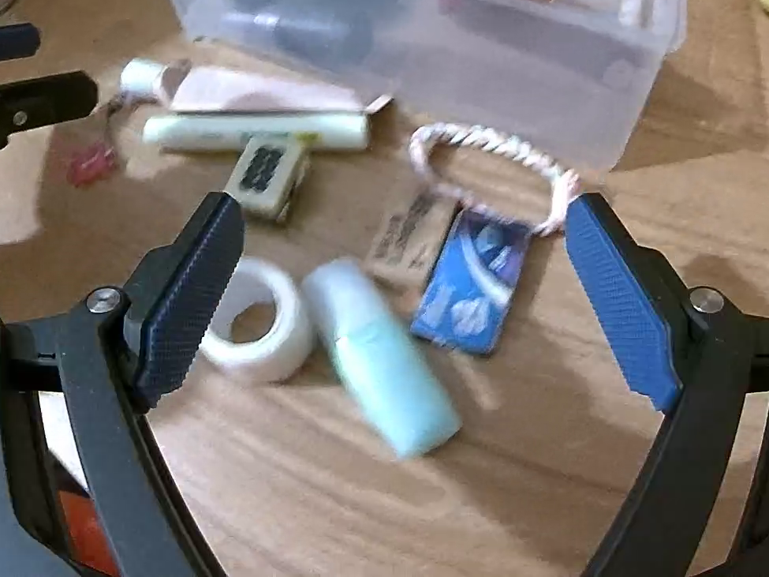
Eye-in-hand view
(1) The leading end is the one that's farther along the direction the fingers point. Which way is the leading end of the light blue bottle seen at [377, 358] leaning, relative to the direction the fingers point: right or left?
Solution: left
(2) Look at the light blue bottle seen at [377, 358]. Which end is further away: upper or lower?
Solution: upper
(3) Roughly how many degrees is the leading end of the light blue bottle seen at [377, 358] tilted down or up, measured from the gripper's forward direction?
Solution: 26 deg up
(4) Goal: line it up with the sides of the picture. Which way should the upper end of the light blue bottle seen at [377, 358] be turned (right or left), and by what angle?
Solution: turn it 33 deg right
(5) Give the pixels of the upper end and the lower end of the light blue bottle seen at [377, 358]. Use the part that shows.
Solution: [321, 265] and [437, 445]
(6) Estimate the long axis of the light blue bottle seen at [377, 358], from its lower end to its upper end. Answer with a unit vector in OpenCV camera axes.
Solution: [-0.50, -0.78, 0.37]
